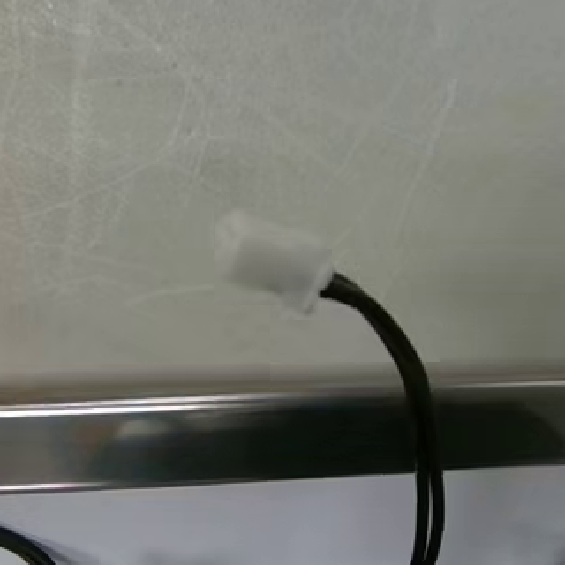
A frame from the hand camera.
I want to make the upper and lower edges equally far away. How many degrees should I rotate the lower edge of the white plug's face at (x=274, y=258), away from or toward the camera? Turn it toward the camera by 5 degrees.
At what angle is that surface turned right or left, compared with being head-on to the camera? Left by 4 degrees.
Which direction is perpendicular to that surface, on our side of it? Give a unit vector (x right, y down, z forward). (-0.07, 0.12, -0.99)
